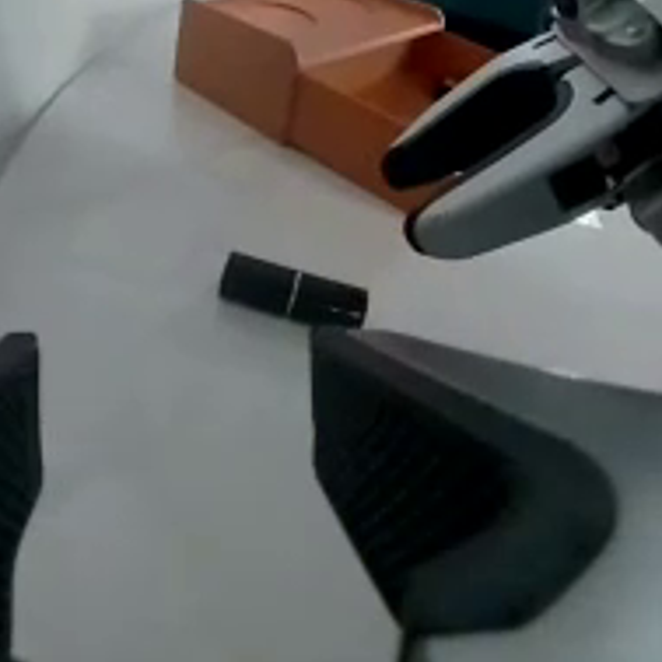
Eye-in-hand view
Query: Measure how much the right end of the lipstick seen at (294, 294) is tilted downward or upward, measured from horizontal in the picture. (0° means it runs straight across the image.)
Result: 14 degrees down
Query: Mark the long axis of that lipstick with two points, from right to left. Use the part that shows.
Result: (367, 311) and (223, 276)
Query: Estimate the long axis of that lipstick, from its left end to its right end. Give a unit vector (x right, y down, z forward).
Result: (0.97, 0.22, 0.13)
